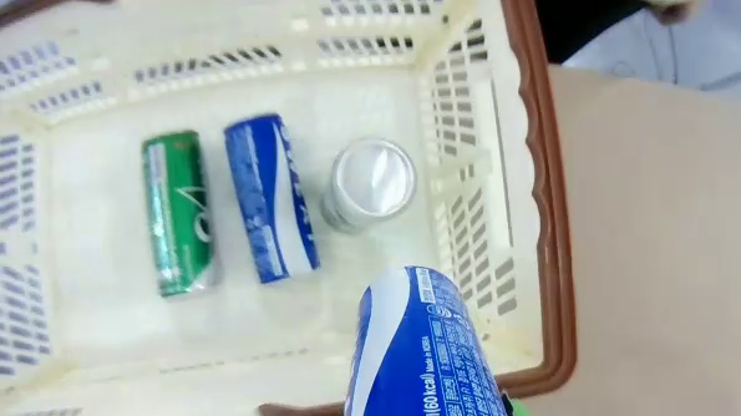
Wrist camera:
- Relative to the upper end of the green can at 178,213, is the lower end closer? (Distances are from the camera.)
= Yes.
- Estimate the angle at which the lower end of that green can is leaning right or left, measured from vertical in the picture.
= Right by 7 deg.
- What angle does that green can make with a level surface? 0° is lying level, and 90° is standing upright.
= 1 deg.
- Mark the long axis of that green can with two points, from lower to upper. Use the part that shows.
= 190,293 and 171,133
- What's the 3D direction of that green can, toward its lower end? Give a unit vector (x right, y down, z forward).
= (0.15, 0.98, -0.11)
